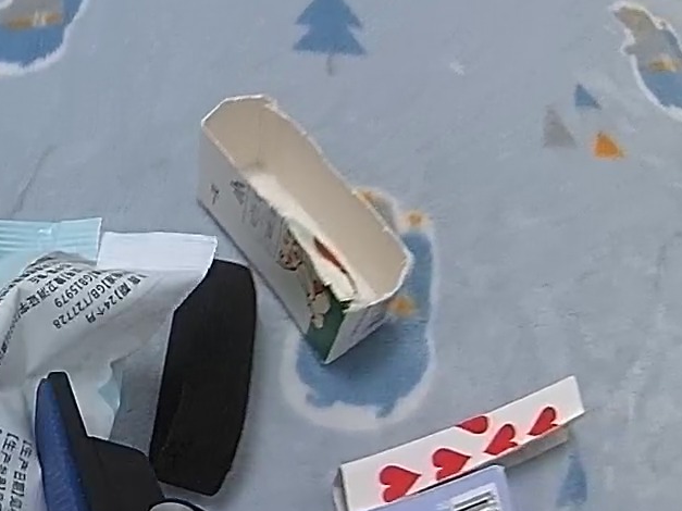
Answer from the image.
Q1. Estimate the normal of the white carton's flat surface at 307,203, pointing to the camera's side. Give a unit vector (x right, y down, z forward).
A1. x=0.17, y=-0.52, z=-0.84

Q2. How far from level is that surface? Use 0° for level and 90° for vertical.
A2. 2°

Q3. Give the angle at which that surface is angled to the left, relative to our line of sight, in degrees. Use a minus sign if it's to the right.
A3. -8

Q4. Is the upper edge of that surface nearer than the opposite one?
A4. No

